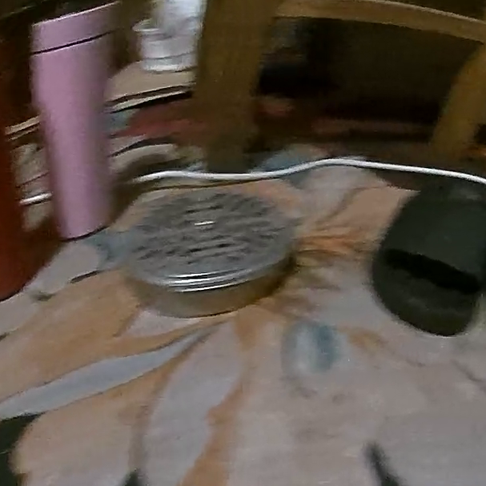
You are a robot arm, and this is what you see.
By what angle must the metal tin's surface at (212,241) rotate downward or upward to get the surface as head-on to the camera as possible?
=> Turn it 55° down
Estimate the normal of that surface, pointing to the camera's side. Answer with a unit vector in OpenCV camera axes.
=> x=0.02, y=-0.82, z=-0.57
